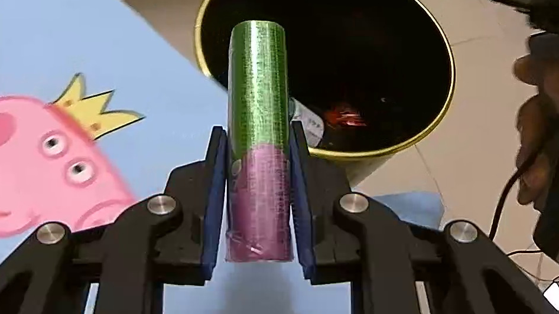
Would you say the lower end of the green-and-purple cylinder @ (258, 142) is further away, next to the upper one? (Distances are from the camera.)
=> Nope
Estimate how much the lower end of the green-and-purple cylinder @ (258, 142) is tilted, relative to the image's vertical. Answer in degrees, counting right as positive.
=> 0
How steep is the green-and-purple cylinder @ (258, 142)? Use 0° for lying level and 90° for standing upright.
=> 12°
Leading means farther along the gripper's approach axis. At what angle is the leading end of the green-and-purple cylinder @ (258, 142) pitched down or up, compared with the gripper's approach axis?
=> 44° up
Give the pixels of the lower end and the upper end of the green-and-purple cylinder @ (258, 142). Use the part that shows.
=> (258, 262) and (259, 20)
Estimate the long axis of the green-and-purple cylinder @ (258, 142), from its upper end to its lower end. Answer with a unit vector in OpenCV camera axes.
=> (0.02, 0.97, -0.24)
